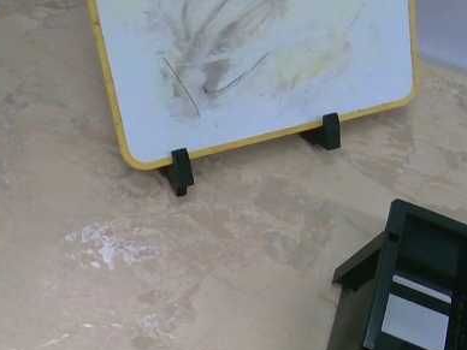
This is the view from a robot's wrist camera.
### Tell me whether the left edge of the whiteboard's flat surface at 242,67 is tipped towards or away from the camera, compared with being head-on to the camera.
Towards the camera.

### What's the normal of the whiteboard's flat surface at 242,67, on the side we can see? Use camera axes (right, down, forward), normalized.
x=0.46, y=-0.07, z=-0.88

